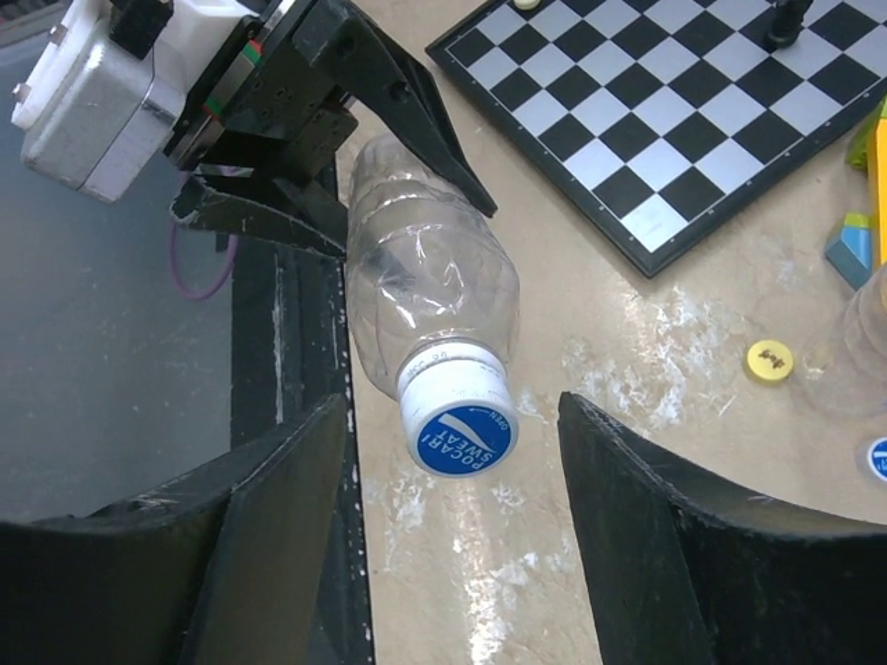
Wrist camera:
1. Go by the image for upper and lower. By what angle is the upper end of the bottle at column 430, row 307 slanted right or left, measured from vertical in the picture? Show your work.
Ends: upper column 386, row 134; lower column 472, row 475
Result: 14 degrees left
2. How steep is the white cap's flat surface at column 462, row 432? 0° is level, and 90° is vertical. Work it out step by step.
Normal (right, down, forward): (0.11, 0.53, -0.84)
Up: (-0.26, -0.30, -0.92)
Result: 54 degrees
